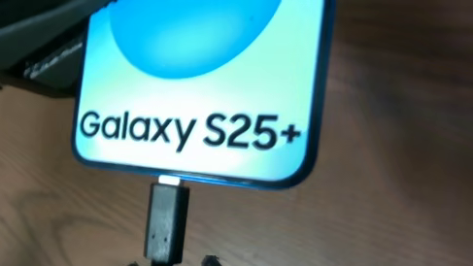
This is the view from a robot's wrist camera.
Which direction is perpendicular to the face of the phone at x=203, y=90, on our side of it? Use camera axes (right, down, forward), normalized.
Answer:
[-0.23, -0.12, -0.97]
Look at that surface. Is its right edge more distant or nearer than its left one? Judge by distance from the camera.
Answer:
nearer
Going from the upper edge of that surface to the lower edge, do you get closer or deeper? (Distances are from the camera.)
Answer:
closer
